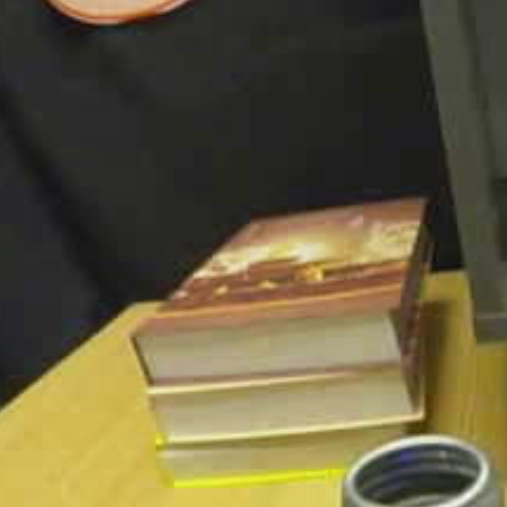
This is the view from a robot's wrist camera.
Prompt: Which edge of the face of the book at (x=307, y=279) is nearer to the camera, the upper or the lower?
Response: Lower

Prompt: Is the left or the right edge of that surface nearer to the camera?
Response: Right

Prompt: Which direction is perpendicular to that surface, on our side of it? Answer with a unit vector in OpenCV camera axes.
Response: x=-0.26, y=-0.92, z=-0.28

